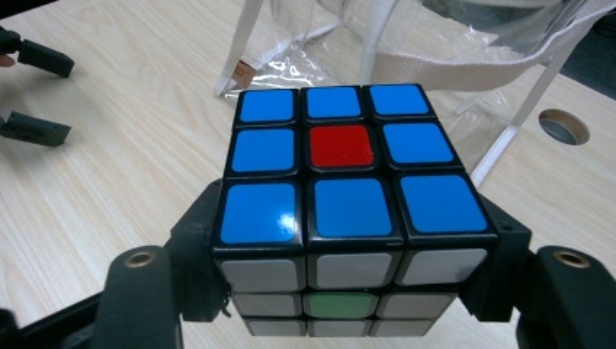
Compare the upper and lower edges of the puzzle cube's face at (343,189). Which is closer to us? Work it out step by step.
Normal (right, down, forward): (-0.03, -0.64, -0.77)
Result: Lower
